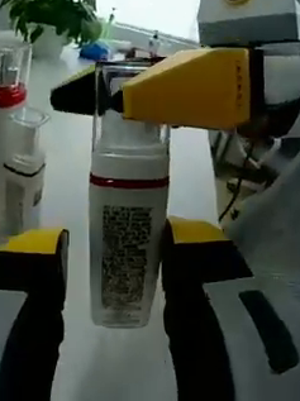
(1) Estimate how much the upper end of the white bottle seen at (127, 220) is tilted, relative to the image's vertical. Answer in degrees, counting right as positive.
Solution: 4
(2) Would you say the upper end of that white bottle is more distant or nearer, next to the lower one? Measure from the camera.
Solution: nearer
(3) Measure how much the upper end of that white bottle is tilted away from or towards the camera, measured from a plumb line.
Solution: 11 deg away
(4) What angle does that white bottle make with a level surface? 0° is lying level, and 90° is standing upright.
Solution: 72 deg
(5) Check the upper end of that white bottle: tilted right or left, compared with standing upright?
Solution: left
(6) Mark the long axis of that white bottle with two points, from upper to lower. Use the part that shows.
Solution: (134, 111) and (118, 327)
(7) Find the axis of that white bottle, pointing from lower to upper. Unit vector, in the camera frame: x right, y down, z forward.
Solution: x=0.07, y=-0.91, z=-0.41
